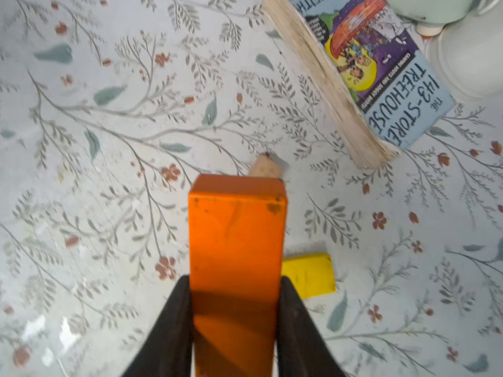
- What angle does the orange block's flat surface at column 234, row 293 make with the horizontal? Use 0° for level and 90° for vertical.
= 26°.
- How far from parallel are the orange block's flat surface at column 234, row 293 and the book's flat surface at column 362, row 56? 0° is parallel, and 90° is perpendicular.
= 31°.
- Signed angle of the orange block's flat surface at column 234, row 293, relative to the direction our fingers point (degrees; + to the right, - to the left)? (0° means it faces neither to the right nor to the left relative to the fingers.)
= -1
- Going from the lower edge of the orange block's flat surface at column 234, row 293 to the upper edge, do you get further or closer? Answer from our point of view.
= Closer.
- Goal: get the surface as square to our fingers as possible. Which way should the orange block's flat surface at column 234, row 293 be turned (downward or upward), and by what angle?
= Turn it 14° down.
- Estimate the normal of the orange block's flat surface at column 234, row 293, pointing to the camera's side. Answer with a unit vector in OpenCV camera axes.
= (0.03, 0.35, -0.93)
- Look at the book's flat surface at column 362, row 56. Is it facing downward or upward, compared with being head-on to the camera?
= Up.
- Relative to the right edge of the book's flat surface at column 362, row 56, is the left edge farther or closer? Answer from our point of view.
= Closer.
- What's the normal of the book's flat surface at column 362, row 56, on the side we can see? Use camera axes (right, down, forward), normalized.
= (0.29, -0.12, -0.95)
